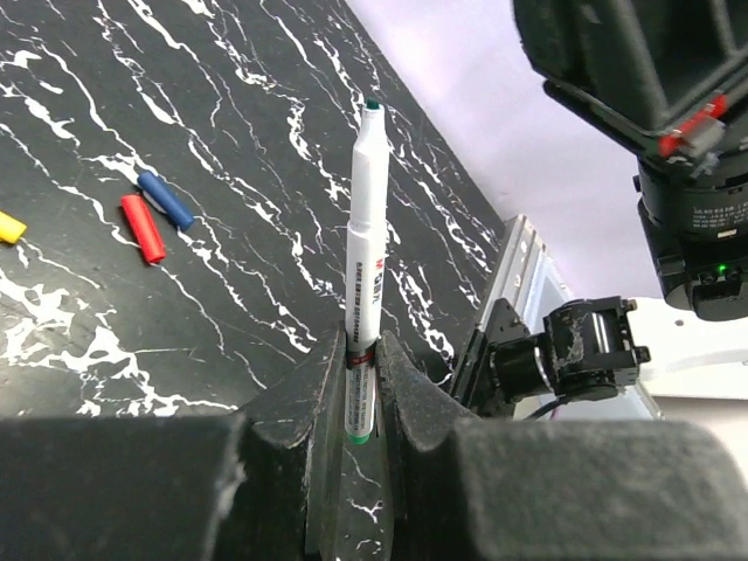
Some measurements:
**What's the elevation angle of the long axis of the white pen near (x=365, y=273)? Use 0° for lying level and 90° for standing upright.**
44 deg

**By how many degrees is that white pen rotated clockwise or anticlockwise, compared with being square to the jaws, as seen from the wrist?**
3 deg clockwise

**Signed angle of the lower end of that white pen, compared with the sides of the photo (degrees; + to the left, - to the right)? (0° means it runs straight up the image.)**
3

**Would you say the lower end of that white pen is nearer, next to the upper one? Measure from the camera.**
no

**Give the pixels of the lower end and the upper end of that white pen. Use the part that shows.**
(x=356, y=443) and (x=373, y=100)

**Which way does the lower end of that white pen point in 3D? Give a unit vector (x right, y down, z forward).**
x=-0.05, y=0.80, z=0.60

